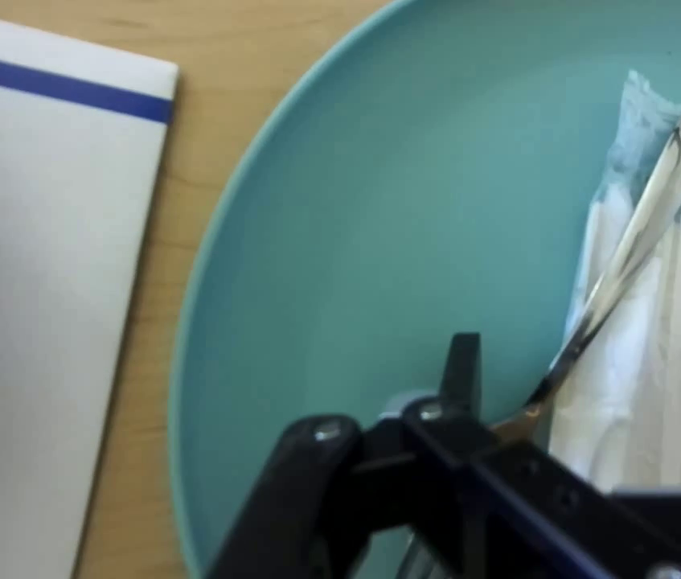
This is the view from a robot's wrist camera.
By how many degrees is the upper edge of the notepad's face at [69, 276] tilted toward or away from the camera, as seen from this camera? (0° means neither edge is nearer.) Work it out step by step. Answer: Normal (right, down, forward): (-0.05, -0.04, -1.00)
Result: away by 4°
